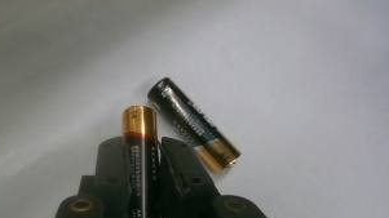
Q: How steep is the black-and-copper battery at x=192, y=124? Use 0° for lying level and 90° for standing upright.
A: 1°.
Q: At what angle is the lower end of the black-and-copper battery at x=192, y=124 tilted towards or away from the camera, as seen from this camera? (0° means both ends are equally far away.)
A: Towards by 6°.
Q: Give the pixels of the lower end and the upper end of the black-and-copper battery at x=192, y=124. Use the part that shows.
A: x=230, y=167 and x=156, y=84
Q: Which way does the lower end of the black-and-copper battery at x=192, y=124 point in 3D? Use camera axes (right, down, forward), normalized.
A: x=0.66, y=0.74, z=-0.13
